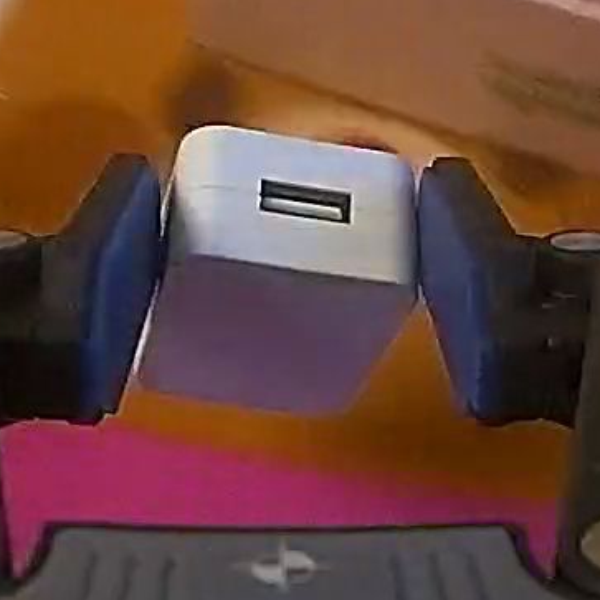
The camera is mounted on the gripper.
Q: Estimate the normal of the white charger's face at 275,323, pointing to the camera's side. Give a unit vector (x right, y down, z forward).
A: x=-0.12, y=0.83, z=-0.55
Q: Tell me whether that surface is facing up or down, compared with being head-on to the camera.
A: Down.
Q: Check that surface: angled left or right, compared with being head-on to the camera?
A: Left.
